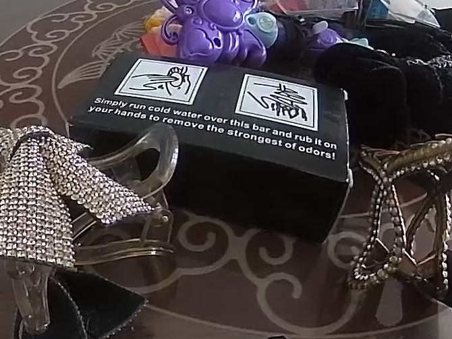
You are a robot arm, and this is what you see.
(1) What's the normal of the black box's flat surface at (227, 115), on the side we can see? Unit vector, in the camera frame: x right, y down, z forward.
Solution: [0.10, -0.74, -0.67]
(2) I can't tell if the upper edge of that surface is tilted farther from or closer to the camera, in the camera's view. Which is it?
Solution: Farther
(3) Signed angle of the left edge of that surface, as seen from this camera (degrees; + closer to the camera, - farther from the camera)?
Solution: 9
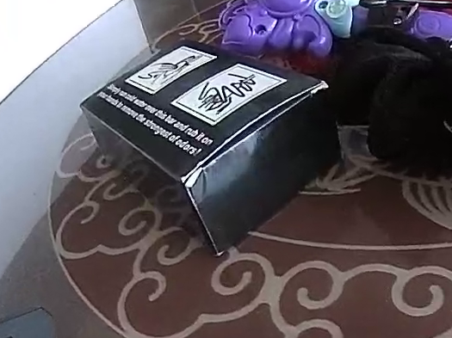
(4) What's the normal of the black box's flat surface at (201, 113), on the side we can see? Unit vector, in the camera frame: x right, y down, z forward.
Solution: [-0.36, -0.76, -0.55]
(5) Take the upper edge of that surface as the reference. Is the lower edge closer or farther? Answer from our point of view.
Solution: Closer
